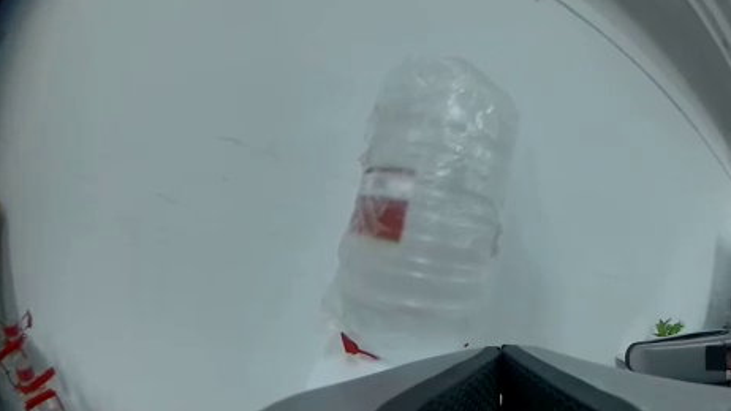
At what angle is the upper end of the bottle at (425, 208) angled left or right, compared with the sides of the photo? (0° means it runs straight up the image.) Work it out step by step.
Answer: Ends: upper (466, 61); lower (399, 359)
Result: Right by 13 degrees
